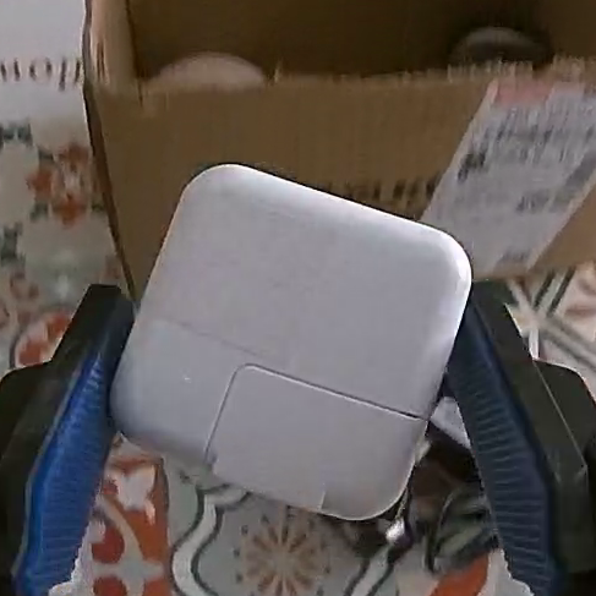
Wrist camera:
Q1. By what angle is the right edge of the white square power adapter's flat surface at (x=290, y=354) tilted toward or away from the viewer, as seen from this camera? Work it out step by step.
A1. Normal (right, down, forward): x=0.01, y=-0.07, z=-1.00
Result: 0 degrees

